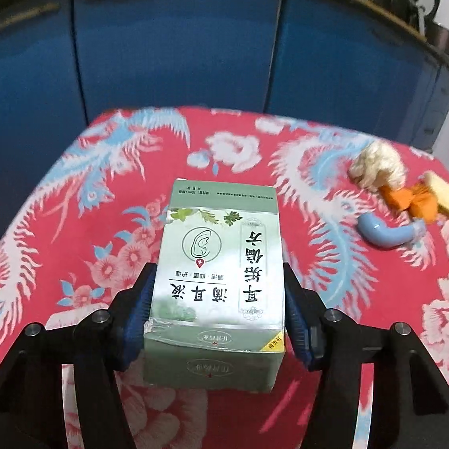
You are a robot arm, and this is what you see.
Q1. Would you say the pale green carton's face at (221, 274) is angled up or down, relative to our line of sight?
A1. Up

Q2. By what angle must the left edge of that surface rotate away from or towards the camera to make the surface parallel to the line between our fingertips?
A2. 0 degrees

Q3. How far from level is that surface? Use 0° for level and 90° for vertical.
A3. 9 degrees

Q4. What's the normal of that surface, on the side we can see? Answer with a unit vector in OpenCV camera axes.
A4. [0.03, -0.53, -0.85]

